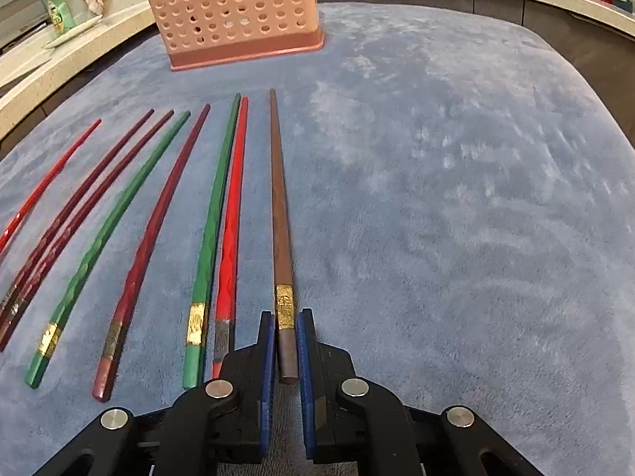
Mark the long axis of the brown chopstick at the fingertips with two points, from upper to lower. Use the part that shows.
(x=273, y=90) and (x=290, y=383)

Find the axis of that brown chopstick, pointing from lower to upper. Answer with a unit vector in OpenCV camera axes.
[-0.11, -0.73, 0.67]

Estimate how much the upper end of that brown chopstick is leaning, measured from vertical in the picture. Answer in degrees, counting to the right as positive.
-3

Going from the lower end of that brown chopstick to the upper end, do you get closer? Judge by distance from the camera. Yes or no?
no

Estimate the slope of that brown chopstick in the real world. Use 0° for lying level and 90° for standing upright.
3°

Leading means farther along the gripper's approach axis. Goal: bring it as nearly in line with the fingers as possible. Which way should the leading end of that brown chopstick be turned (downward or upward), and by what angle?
turn it 33° down

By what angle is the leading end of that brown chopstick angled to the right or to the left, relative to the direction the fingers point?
4° left

